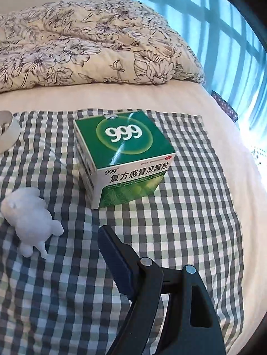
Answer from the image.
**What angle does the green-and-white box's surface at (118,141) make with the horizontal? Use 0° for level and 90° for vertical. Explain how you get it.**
Normal (right, down, forward): [0.24, -0.57, -0.79]
Up: [0.23, -0.56, -0.80]
Result: 1°

